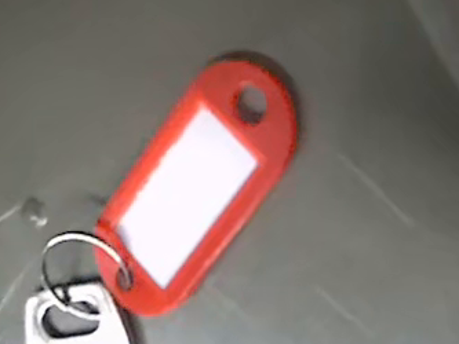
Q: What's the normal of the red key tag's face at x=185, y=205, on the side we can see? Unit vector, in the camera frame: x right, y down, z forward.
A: x=-0.42, y=0.17, z=-0.89
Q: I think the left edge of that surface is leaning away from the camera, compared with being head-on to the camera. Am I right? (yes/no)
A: Yes
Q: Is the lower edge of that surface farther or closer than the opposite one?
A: Farther
